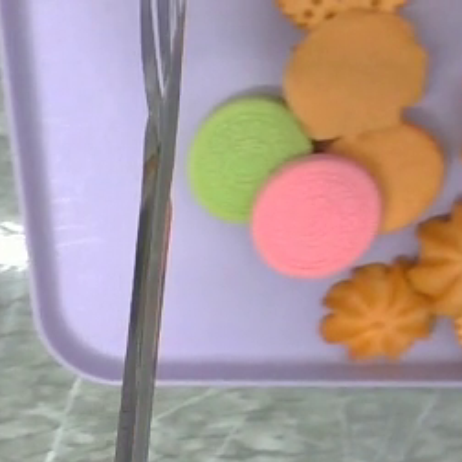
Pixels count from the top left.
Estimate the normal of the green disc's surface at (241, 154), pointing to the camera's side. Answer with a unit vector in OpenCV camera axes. (-0.05, 0.28, -0.96)
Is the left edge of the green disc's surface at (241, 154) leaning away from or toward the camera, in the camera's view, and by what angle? away from the camera by 2°
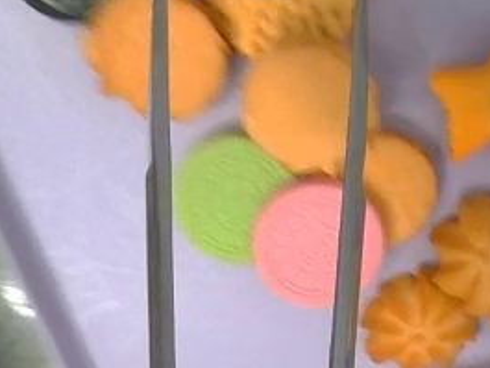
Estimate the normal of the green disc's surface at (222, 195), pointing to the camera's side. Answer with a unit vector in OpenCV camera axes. (-0.17, 0.27, -0.95)
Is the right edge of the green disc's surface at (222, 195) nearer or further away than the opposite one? nearer
